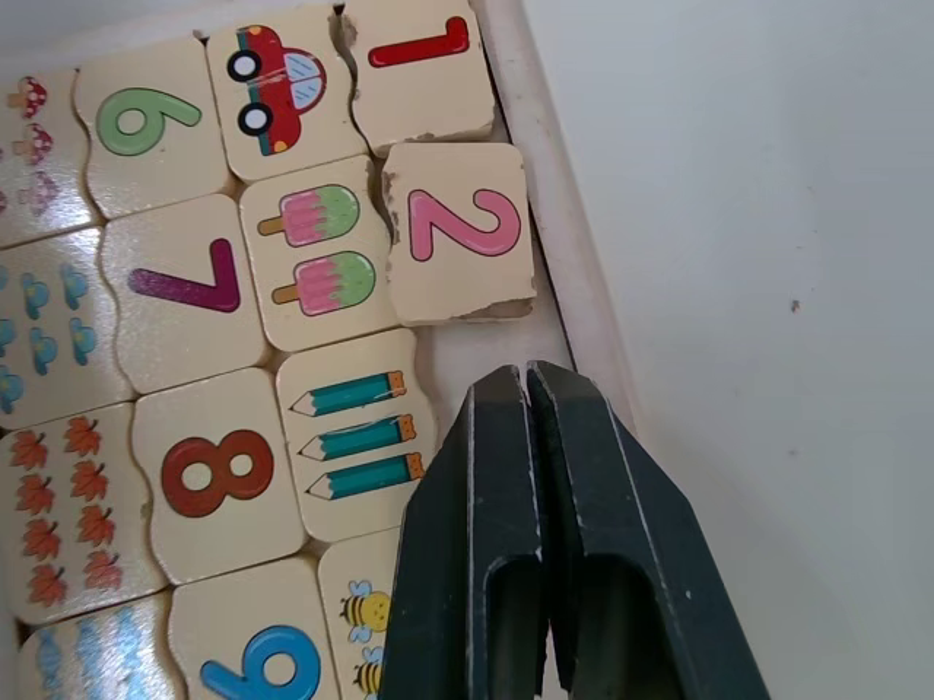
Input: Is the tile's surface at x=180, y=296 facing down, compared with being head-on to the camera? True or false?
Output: False.
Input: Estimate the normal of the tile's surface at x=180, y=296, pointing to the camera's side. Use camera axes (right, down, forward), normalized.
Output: [-0.05, -0.11, -0.99]
